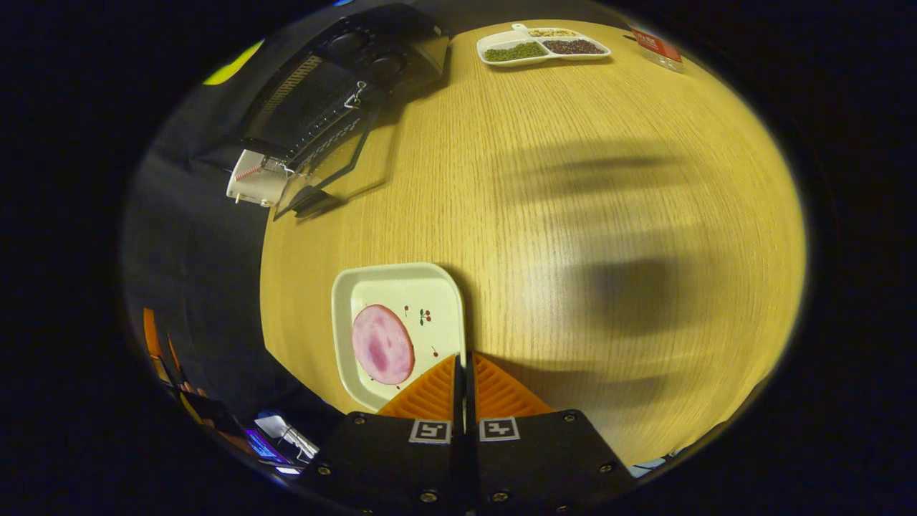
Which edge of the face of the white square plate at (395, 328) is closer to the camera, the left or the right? Right
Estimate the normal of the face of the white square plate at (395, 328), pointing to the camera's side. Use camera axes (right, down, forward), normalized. x=-0.44, y=-0.14, z=-0.89
